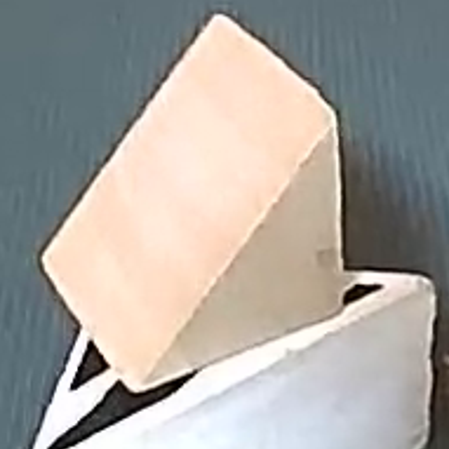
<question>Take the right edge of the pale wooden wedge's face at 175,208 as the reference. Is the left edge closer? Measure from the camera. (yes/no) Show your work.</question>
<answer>Normal (right, down, forward): (-0.63, -0.31, -0.71)
Result: no</answer>
